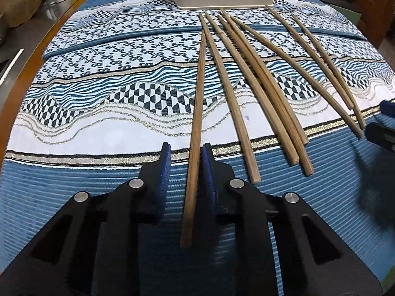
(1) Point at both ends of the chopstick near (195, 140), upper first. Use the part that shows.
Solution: (203, 31) and (184, 248)
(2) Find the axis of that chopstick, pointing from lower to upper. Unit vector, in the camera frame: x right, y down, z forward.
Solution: x=0.07, y=-0.91, z=0.41
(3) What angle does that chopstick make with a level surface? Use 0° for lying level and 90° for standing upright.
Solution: 1°
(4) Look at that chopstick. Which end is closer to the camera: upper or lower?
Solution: lower
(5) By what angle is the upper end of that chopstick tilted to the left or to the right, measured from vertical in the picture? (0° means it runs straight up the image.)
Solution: 5° right
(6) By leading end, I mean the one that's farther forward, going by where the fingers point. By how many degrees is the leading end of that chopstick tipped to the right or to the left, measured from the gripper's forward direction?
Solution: 7° right
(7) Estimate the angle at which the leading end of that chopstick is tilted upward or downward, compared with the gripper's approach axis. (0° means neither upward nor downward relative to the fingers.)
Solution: 37° up
